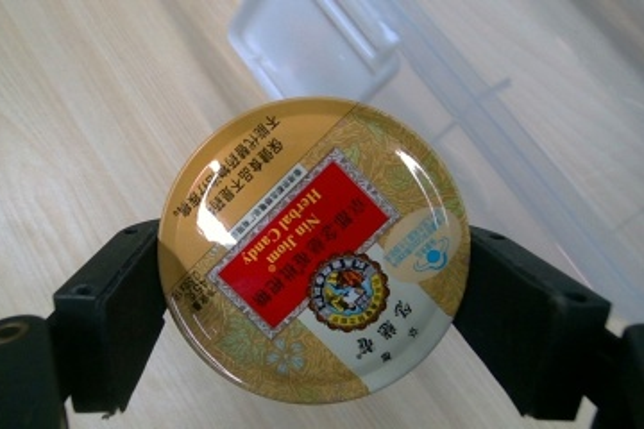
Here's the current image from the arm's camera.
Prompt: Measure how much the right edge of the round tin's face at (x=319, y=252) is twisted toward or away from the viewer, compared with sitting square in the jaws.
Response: 2° toward

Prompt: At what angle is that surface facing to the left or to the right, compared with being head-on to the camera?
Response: 6° right

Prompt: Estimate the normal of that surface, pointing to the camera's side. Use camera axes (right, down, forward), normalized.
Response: [0.11, 0.01, -0.99]

